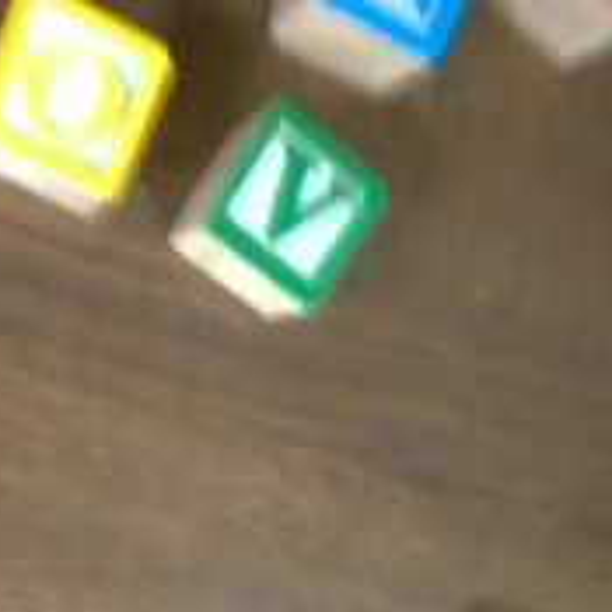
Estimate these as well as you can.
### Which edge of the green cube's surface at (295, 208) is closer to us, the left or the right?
the left edge

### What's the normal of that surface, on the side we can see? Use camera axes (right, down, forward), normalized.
[0.32, -0.04, -0.95]

